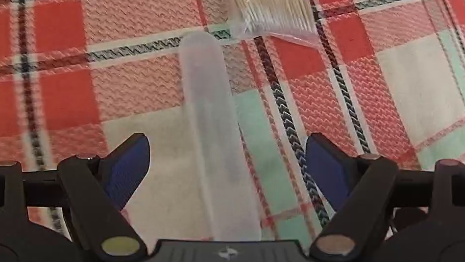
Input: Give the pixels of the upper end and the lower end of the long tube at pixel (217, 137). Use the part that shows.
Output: (196, 30) and (239, 243)
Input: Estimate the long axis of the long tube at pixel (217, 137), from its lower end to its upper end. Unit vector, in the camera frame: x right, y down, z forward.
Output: x=-0.20, y=-0.97, z=0.12
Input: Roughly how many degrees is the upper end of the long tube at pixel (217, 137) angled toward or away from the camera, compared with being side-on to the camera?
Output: 7 deg away from the camera
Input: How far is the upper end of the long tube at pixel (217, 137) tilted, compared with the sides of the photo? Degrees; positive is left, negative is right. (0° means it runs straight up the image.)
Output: 11
